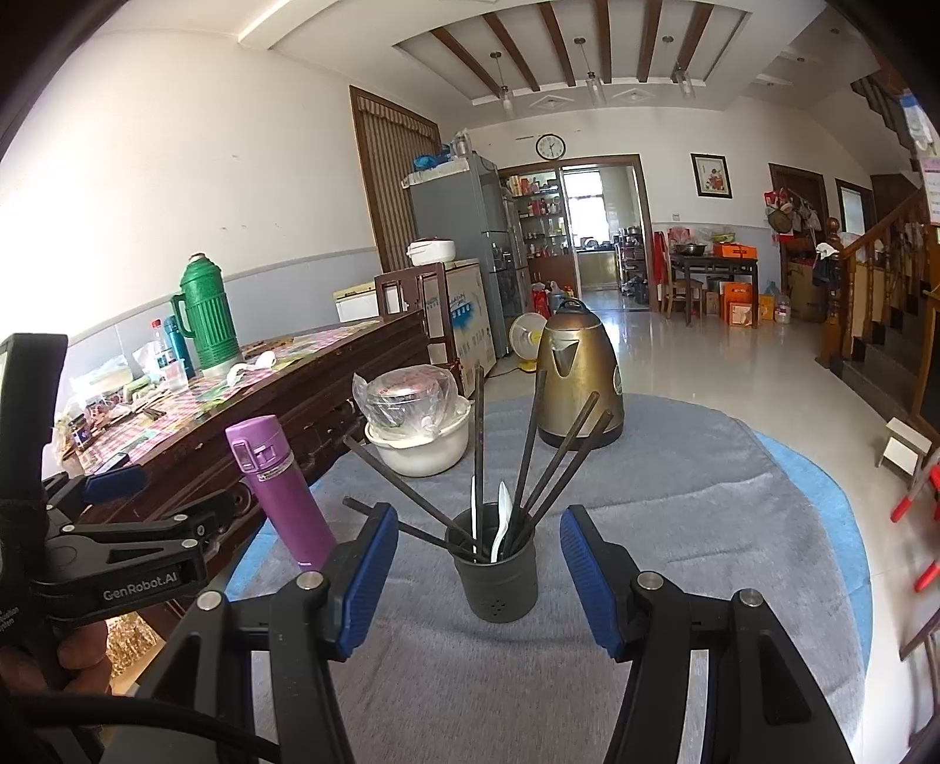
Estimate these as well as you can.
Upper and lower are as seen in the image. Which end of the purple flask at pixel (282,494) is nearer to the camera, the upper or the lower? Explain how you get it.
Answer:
Ends: lower (323,567); upper (247,417)
Axis, upper to lower (right, down, forward): x=0.15, y=0.92, z=0.36
Result: Upper.
